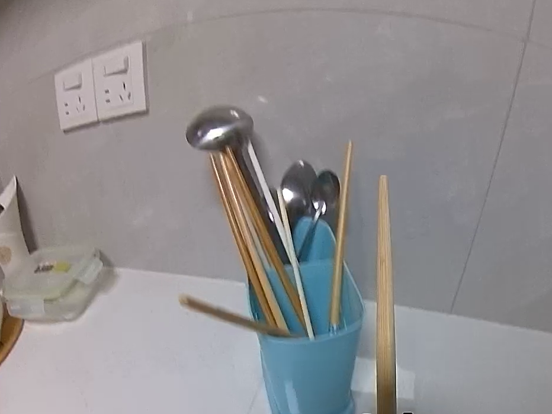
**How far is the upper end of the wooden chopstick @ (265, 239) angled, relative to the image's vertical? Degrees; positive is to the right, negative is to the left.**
-25

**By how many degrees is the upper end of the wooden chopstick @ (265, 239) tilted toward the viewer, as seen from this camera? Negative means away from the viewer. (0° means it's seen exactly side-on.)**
-3

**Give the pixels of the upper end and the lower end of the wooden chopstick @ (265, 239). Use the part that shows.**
(226, 150) and (307, 327)

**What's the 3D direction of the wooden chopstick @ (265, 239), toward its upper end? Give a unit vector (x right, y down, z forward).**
x=-0.42, y=-0.90, z=0.11

